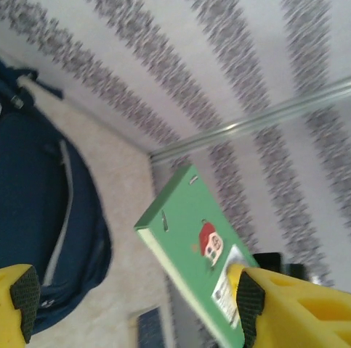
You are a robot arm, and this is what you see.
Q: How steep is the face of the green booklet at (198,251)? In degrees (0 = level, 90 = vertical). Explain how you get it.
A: Normal (right, down, forward): x=0.73, y=-0.24, z=-0.64
Up: x=0.88, y=-0.36, z=-0.32
Result: 21°.
